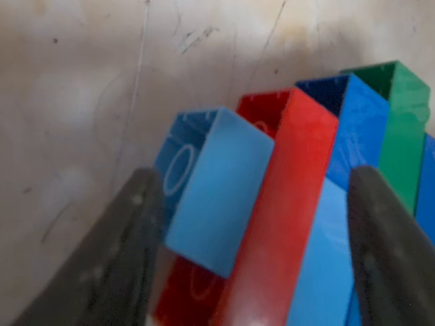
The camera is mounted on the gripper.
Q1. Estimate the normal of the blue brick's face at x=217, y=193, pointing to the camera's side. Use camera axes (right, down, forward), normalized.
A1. [0.42, 0.06, -0.91]

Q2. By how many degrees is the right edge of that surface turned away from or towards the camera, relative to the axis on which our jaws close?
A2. 29° away

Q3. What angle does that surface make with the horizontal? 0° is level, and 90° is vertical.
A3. 3°

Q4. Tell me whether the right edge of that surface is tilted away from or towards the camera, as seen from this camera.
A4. away

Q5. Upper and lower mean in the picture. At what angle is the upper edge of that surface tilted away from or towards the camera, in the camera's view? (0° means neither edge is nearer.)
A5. 7° towards

